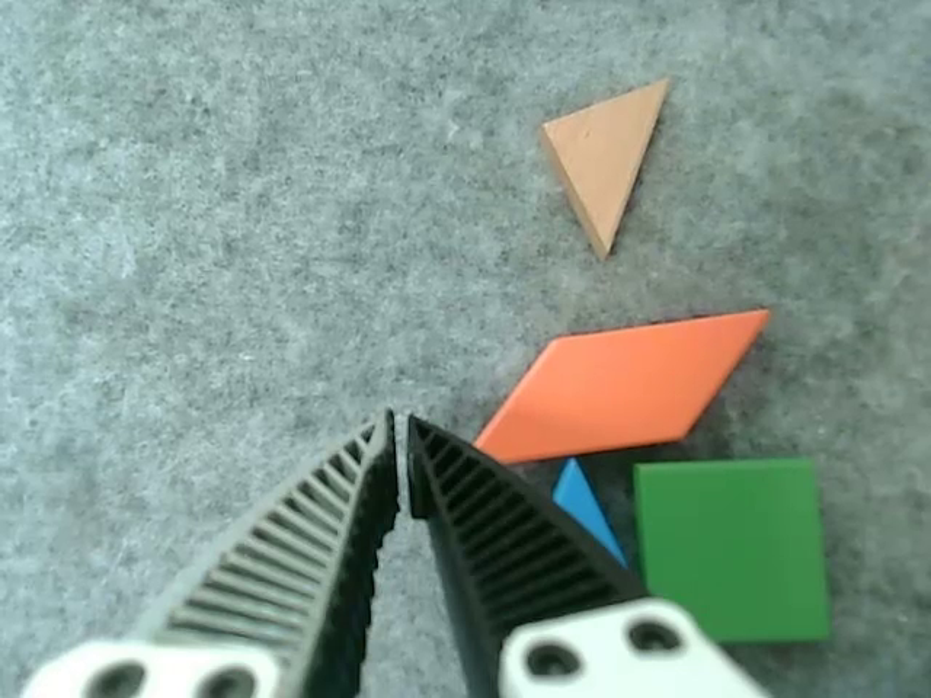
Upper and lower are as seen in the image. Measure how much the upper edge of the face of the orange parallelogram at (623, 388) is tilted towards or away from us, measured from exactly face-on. 9° away from us
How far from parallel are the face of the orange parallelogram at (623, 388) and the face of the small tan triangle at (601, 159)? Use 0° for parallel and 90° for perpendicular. 1°
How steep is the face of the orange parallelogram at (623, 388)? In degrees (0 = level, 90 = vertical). 3°
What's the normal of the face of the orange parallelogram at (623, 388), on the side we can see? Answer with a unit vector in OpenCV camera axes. (-0.06, -0.21, -0.98)
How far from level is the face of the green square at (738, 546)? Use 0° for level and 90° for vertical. 1°
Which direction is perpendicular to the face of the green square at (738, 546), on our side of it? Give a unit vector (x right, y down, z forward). (-0.06, -0.18, -0.98)
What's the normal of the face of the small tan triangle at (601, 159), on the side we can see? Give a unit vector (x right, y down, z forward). (-0.05, -0.20, -0.98)
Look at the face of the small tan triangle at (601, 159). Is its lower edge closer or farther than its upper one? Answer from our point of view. closer
